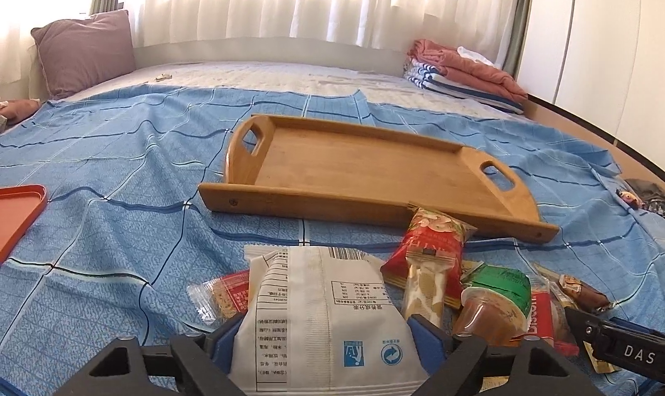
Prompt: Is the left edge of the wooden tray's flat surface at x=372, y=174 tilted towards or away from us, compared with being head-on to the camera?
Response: Towards

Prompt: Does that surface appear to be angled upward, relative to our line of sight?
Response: Yes

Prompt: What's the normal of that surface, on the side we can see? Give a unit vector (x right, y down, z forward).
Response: (0.14, -0.87, -0.48)

